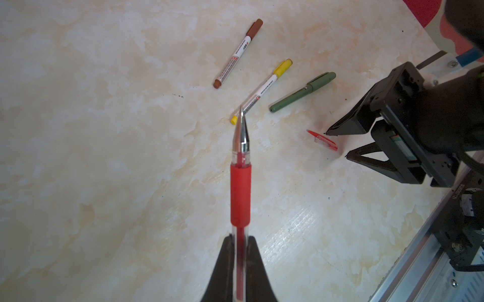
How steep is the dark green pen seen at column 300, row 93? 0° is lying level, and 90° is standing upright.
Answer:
1°.
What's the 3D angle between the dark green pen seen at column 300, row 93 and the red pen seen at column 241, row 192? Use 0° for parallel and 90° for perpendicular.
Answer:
65°.
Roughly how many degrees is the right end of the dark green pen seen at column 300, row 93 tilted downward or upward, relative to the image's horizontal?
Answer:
Up by 30°.
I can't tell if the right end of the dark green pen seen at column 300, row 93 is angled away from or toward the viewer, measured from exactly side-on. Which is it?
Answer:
Away.
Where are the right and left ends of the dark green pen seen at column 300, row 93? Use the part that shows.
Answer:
column 335, row 73 and column 270, row 111
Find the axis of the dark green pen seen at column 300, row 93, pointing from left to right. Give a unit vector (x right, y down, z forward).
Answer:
x=0.82, y=-0.48, z=0.32
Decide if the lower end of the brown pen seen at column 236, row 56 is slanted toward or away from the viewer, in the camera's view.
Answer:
Toward.
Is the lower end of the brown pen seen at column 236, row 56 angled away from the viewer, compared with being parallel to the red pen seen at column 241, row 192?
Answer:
Nope.
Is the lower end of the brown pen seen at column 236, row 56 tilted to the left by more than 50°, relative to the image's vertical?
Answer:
Nope.
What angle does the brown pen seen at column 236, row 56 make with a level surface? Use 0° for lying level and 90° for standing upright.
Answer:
0°.
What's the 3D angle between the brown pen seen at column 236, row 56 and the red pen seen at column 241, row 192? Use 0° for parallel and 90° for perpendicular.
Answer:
41°.
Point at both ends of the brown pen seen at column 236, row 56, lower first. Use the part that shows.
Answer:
column 215, row 87 and column 261, row 19
